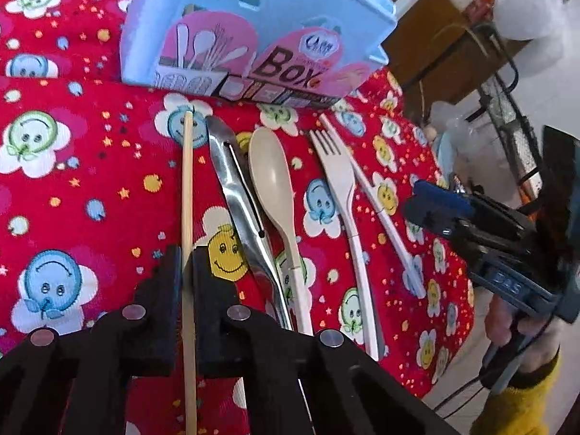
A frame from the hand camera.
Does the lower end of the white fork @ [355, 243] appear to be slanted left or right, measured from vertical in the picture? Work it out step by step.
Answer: Ends: lower [371, 361]; upper [322, 126]
Result: Right.
